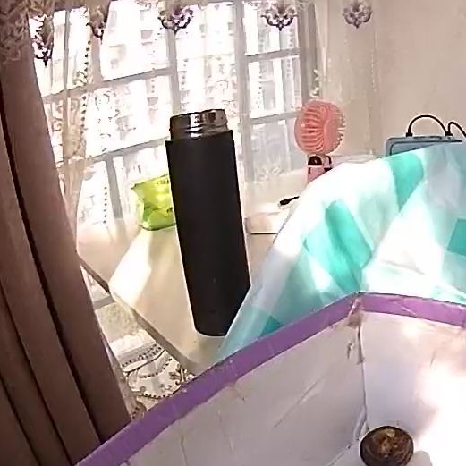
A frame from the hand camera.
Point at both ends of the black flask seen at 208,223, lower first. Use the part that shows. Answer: 222,335 and 200,110
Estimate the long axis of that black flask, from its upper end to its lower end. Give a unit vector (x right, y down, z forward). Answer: [0.10, 0.97, 0.22]
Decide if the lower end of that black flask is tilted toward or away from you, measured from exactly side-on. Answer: Away
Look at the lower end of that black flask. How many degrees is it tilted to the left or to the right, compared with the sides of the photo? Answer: 6 degrees right
